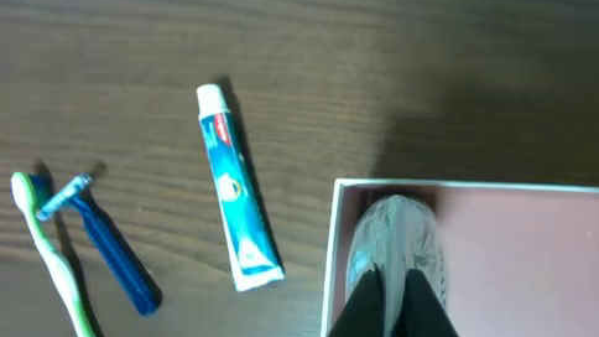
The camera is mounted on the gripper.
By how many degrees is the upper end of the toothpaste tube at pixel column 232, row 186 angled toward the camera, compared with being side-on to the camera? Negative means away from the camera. -6
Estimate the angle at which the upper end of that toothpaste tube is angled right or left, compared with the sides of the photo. 15° left
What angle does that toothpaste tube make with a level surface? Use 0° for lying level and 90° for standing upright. 5°
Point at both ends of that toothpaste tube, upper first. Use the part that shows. column 206, row 84 and column 259, row 286
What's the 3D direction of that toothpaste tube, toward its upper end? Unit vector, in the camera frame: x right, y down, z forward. [-0.26, -0.96, 0.11]
